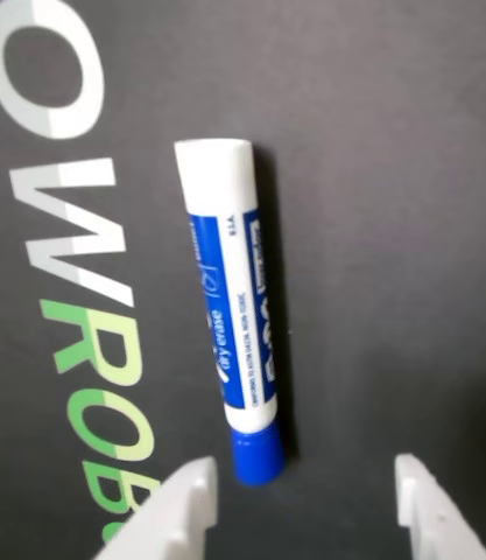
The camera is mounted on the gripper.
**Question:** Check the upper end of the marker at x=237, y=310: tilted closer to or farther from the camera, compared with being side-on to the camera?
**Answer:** Closer to the camera

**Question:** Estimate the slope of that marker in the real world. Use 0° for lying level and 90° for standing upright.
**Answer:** 1 degree

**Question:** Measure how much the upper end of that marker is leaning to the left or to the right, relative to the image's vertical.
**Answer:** To the left by 8 degrees

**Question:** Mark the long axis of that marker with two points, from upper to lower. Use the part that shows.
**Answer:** x=213, y=139 and x=260, y=484

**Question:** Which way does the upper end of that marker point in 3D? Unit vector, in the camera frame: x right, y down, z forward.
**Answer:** (-0.11, -0.91, -0.40)

